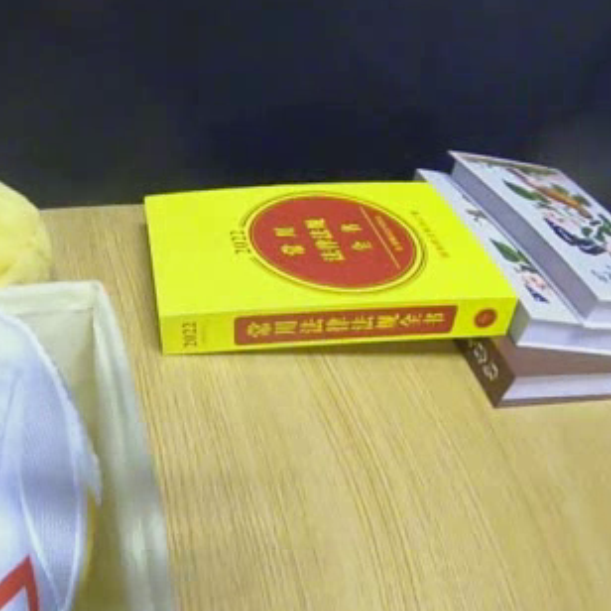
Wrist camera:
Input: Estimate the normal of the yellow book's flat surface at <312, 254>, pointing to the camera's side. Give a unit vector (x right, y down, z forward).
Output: x=0.09, y=-0.74, z=-0.67
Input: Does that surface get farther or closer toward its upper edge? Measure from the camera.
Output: Farther.
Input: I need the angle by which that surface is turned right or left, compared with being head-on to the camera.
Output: Right by 8°.
